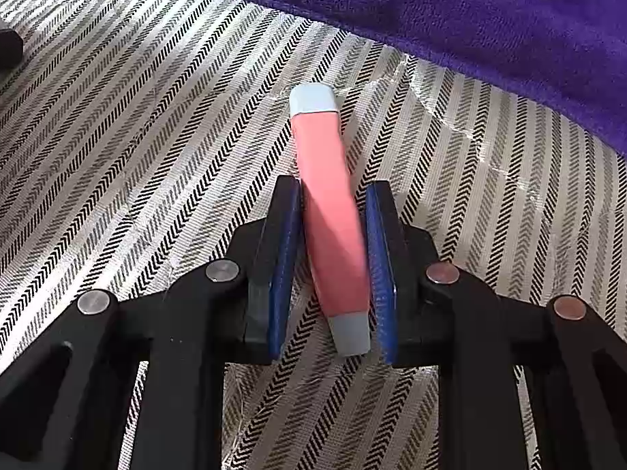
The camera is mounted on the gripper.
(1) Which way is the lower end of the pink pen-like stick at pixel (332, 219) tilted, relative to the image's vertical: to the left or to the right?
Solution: To the right.
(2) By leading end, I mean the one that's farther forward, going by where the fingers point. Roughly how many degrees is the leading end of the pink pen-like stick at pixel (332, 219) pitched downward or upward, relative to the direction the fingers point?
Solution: 40 degrees upward.
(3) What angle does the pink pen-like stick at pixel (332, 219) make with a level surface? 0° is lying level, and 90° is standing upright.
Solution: 4 degrees.
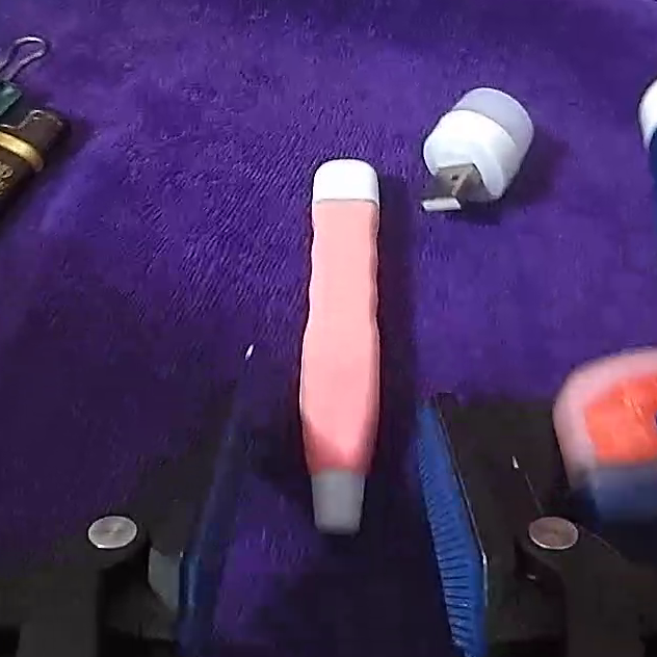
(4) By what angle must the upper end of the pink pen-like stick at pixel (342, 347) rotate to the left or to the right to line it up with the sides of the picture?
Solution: Turn it 2 degrees to the left.
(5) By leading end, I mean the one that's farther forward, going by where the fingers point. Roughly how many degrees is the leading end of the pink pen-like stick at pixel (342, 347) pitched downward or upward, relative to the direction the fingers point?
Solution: 44 degrees upward.
